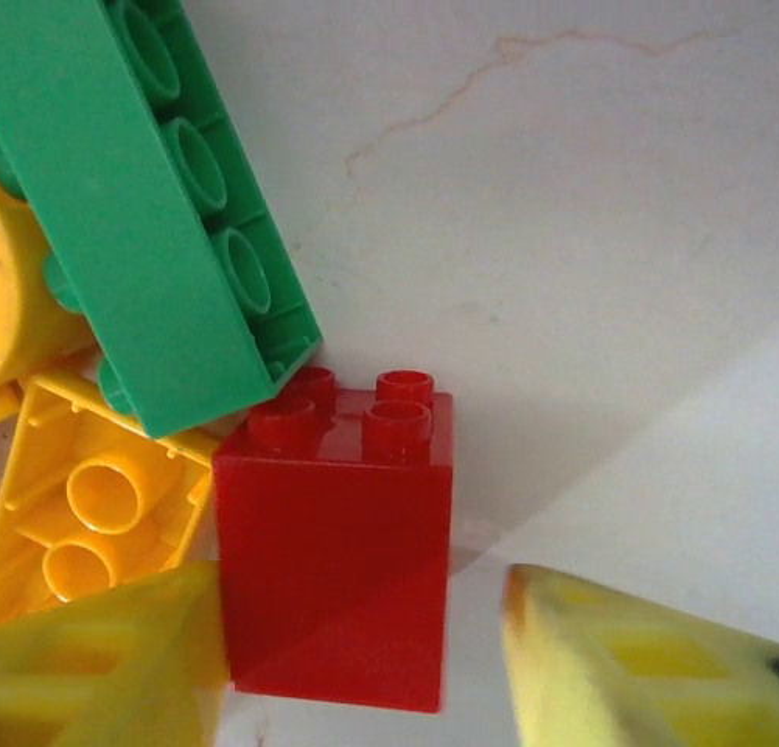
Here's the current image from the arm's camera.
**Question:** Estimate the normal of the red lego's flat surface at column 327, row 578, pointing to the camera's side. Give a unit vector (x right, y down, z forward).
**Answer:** (-0.02, 0.27, -0.96)

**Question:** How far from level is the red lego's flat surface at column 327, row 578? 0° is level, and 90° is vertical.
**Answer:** 4°.

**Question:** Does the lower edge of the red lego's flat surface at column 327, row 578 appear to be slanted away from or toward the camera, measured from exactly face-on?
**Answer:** Away.

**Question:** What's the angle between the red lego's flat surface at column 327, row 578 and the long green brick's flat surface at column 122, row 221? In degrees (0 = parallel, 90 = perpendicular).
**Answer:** 3°.

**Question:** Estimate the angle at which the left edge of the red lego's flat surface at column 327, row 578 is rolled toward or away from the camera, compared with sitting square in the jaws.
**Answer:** 3° away.

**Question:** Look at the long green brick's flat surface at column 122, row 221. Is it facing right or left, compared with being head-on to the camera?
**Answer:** Left.

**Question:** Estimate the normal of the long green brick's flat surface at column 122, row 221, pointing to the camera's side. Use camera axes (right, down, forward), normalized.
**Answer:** (-0.08, 0.26, -0.96)

